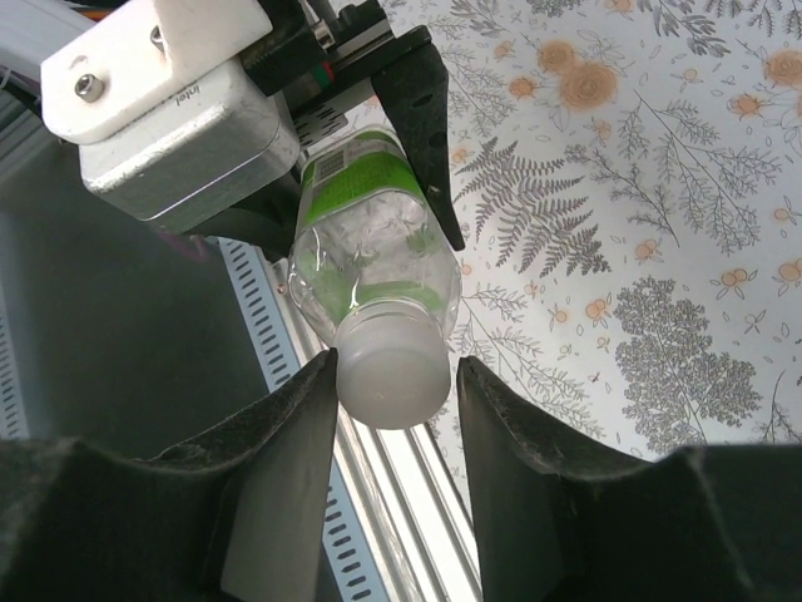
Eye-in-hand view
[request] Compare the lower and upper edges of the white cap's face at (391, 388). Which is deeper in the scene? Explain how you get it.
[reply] Normal (right, down, forward): (0.08, 0.45, -0.89)
Result: The lower edge
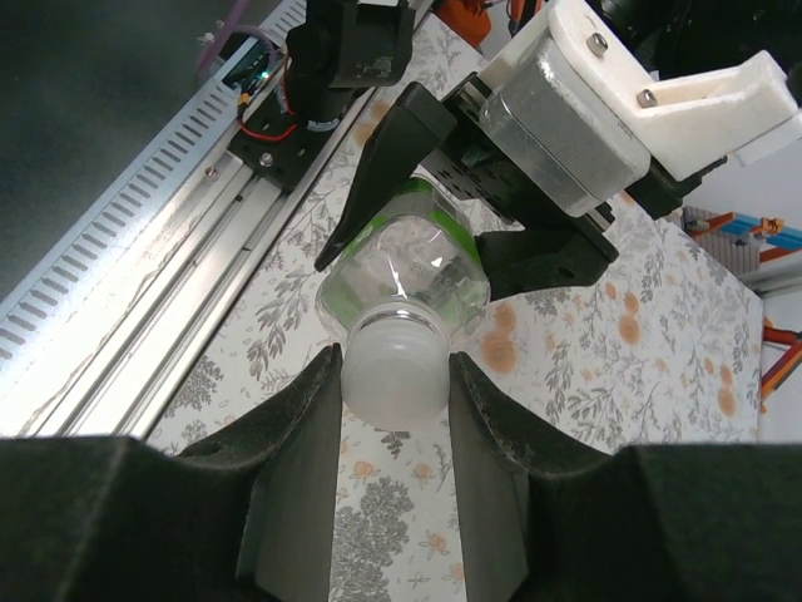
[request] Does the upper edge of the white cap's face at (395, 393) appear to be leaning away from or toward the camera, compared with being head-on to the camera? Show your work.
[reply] Normal (right, down, forward): (-0.03, 0.40, -0.92)
Result: Toward the camera
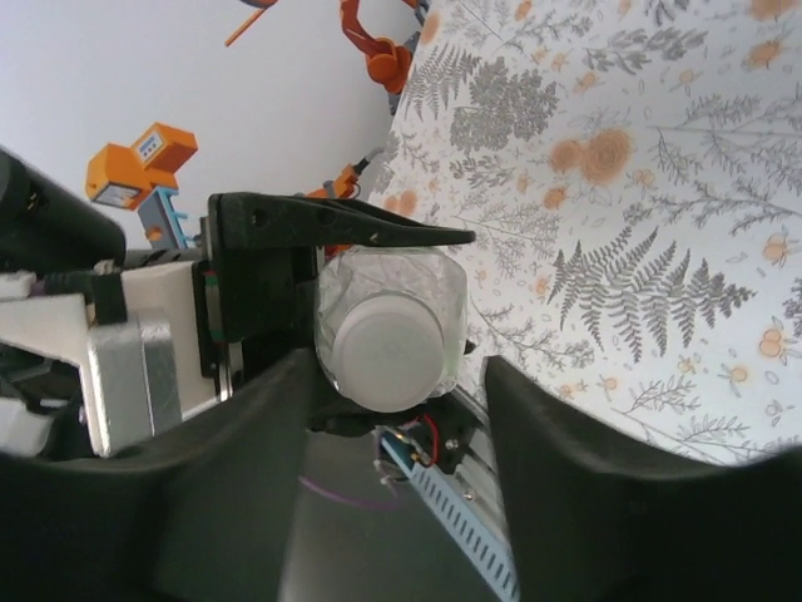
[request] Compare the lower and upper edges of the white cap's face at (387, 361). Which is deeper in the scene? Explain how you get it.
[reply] Normal (right, down, forward): (-0.09, 0.22, -0.97)
Result: The lower edge
